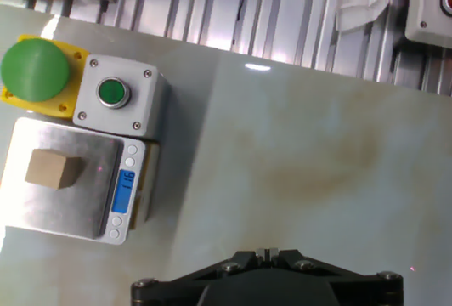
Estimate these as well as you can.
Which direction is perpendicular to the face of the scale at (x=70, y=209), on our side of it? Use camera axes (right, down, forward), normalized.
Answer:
[-0.03, -0.03, -1.00]
